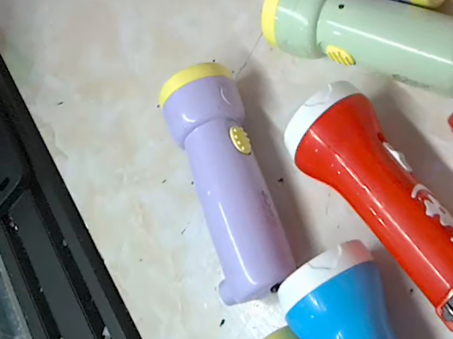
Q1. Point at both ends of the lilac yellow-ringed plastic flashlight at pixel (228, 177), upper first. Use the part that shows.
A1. (190, 67) and (267, 293)

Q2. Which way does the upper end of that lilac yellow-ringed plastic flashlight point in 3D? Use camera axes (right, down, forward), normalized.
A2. (-0.33, -0.88, 0.33)

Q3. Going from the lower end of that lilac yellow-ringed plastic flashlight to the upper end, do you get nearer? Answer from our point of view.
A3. no

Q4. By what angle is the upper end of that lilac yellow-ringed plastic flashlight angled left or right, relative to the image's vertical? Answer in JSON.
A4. {"direction": "left", "degrees": 19}

